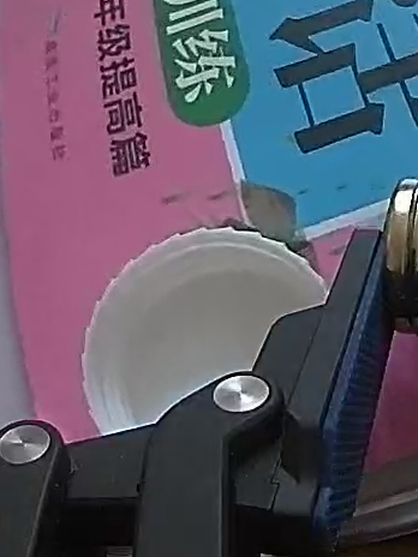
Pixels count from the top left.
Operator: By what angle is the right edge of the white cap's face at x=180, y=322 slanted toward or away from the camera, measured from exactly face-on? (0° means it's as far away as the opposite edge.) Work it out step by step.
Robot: Normal (right, down, forward): [-0.17, -0.01, -0.99]
Result: toward by 12°
